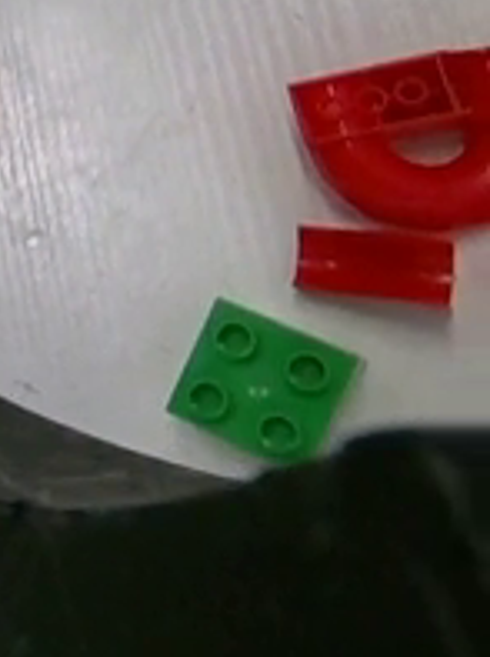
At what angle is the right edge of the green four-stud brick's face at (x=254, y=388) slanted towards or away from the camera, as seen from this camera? 5° towards the camera
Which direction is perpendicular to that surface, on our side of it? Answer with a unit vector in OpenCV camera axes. [-0.09, -0.06, -0.99]
